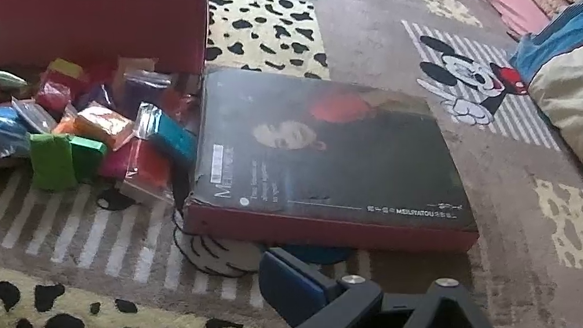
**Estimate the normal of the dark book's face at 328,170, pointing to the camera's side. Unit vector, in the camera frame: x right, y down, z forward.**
[0.22, -0.70, -0.68]

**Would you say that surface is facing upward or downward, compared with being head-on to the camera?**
Up.

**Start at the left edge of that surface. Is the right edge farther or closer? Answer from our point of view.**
Farther.

